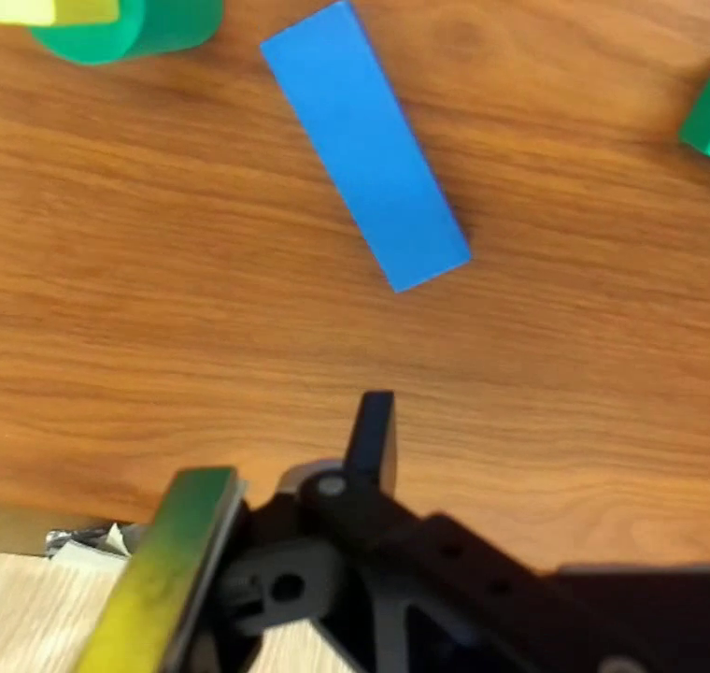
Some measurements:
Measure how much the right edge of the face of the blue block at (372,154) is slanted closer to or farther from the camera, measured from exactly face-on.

Closer by 10 deg.

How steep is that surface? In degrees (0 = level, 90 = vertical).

4 deg.

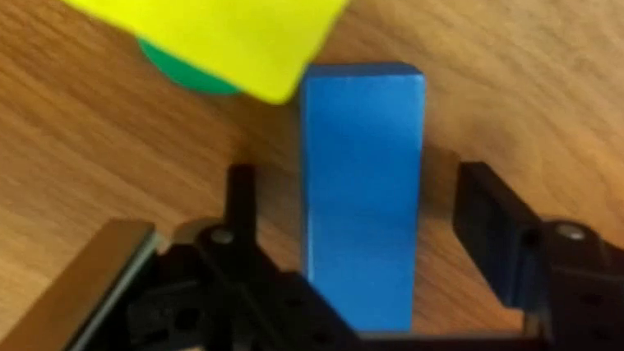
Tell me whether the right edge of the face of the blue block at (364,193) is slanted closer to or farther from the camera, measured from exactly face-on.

Farther.

